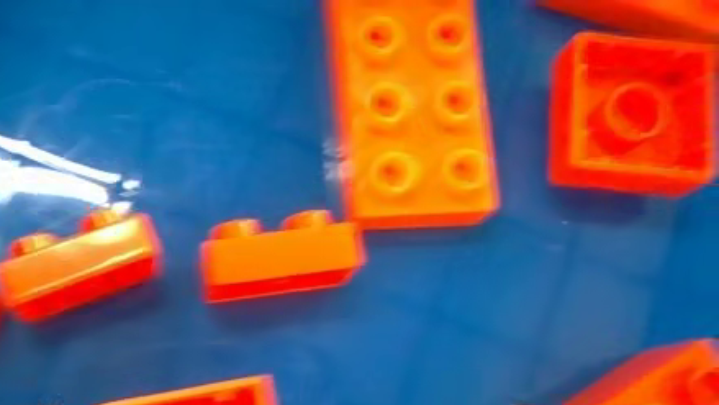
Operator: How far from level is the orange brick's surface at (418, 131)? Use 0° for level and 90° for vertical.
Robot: 6 degrees
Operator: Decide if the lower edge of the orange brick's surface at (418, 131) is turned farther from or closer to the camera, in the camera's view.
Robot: closer to the camera
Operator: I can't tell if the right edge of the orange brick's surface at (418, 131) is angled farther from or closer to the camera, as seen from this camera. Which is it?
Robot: farther from the camera
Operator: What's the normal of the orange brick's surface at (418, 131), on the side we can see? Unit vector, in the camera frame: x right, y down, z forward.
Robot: (0.26, -0.34, -0.90)
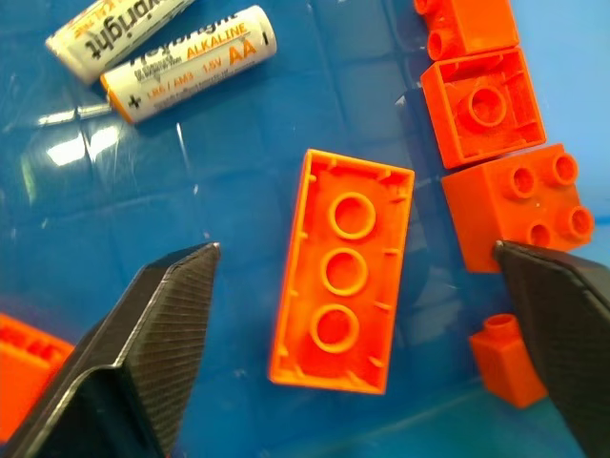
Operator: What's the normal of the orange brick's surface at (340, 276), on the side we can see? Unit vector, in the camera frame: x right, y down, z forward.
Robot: (0.16, -0.13, -0.98)
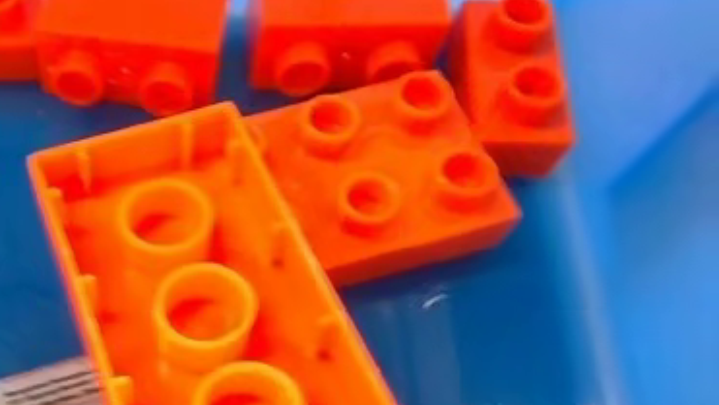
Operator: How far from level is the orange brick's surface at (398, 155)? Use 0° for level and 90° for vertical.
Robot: 3 degrees
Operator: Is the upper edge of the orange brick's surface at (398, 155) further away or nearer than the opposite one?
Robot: further away
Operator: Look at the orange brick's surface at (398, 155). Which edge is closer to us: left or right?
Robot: the left edge
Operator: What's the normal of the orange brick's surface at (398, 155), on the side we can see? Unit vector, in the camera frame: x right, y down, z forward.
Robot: (0.25, -0.54, -0.81)
